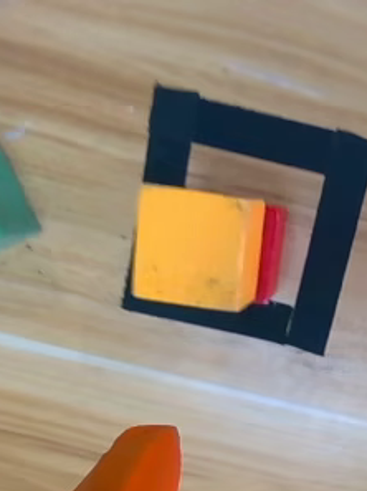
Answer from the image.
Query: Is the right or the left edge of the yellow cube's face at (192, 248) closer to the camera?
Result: right
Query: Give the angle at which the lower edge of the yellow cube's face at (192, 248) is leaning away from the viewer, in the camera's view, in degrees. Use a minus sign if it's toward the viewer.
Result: 4
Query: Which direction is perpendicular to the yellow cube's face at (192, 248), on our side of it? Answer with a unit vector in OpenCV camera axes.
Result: x=-0.25, y=0.06, z=-0.97
